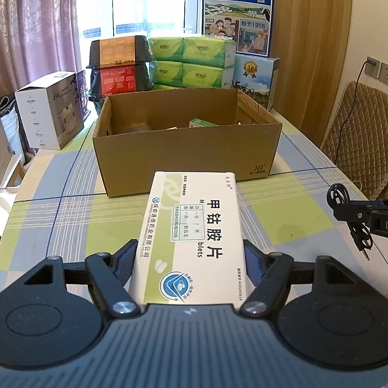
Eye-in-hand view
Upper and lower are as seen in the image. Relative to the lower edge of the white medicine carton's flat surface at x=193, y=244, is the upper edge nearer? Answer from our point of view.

no

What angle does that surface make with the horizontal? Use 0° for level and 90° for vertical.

3°

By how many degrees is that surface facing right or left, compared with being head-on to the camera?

left by 1°

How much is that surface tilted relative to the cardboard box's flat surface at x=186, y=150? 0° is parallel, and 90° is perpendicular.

90°

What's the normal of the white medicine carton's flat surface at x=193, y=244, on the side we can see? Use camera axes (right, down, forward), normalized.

(-0.01, -0.71, -0.70)

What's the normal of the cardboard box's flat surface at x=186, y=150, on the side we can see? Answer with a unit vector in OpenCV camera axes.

(0.23, 0.69, -0.69)

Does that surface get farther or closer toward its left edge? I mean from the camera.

closer

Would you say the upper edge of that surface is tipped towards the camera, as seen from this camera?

yes

